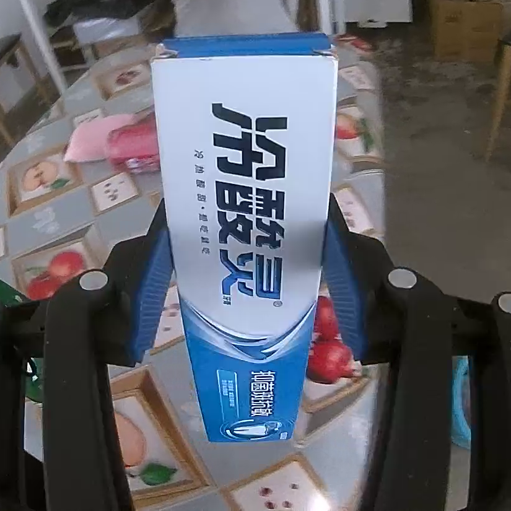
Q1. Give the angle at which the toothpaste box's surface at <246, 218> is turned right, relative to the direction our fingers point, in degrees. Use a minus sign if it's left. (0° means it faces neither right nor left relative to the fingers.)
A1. -1

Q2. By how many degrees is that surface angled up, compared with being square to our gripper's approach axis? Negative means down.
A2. 0

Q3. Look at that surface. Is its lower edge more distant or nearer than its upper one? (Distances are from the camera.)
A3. more distant

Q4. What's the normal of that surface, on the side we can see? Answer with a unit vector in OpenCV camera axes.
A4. [0.01, 0.59, -0.81]

